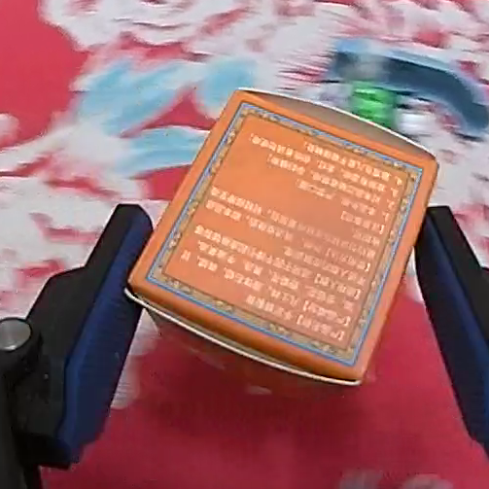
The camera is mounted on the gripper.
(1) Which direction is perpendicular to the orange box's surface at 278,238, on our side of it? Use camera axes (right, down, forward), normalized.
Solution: [0.01, -0.35, -0.94]
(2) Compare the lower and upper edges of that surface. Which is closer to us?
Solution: Lower
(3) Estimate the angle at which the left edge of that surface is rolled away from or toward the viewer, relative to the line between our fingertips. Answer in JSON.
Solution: {"direction": "toward", "degrees": 3}
